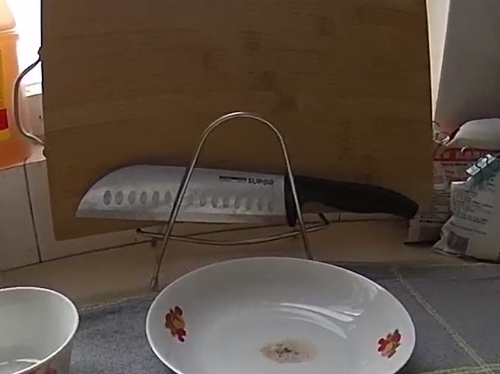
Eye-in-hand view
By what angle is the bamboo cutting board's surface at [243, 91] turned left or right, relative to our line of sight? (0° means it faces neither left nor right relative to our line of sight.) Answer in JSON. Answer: {"direction": "right", "degrees": 16}
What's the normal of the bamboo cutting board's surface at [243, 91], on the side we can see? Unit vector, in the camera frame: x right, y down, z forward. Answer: (0.28, -0.02, -0.96)
